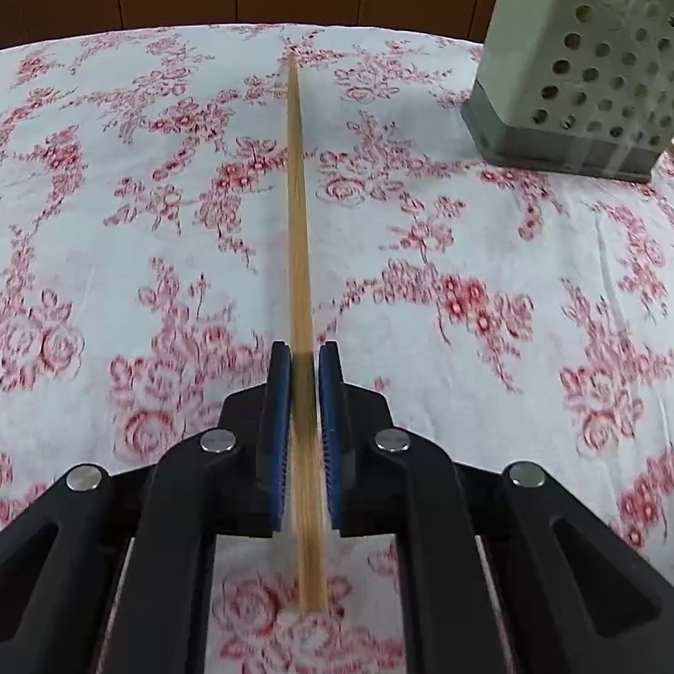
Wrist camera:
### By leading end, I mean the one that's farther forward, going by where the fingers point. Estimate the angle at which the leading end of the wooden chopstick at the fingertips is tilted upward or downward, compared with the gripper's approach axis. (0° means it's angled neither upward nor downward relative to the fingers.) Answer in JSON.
{"direction": "up", "degrees": 37}

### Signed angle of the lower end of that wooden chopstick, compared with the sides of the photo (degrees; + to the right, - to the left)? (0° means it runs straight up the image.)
2

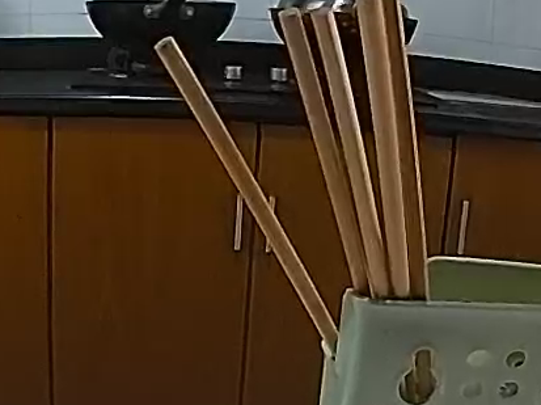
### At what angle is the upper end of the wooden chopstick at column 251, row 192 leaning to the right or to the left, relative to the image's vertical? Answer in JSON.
{"direction": "left", "degrees": 30}

